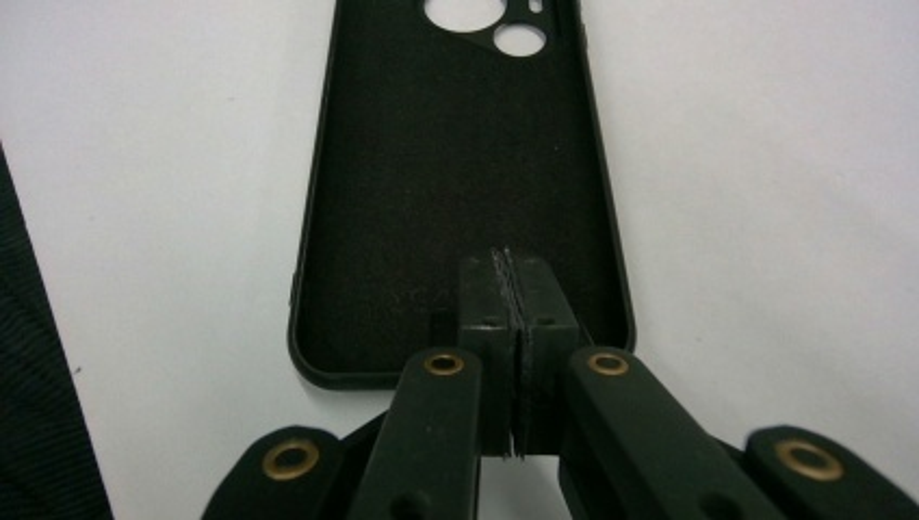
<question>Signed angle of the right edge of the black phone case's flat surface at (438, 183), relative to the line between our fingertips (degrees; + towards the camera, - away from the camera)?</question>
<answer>1</answer>
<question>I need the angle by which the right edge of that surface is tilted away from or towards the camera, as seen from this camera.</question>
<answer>3 degrees towards</answer>
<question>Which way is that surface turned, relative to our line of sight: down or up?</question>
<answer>Up</answer>
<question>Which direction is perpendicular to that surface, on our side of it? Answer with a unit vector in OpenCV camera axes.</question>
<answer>x=0.00, y=-0.44, z=-0.90</answer>
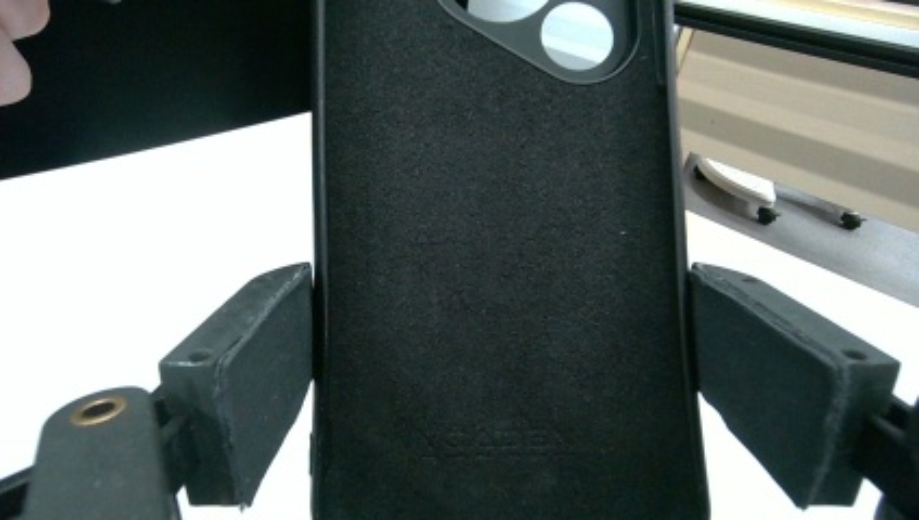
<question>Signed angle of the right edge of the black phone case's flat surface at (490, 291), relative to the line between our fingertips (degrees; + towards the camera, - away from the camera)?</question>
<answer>-2</answer>
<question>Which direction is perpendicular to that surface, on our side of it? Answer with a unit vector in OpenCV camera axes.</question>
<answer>x=0.05, y=-0.17, z=-0.98</answer>
